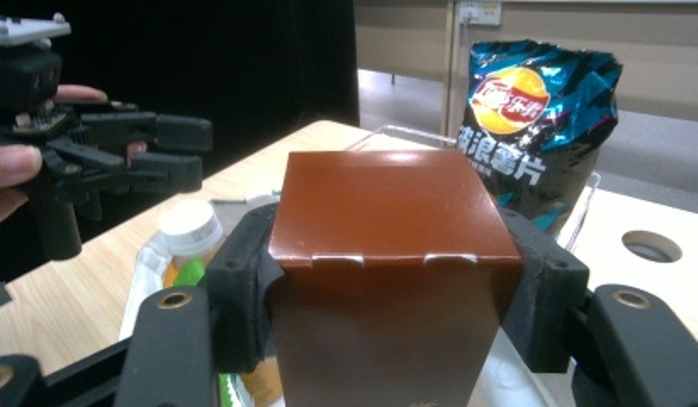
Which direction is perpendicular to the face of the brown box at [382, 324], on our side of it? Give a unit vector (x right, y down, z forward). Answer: [0.06, 0.54, -0.84]
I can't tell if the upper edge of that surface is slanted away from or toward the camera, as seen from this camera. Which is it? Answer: toward
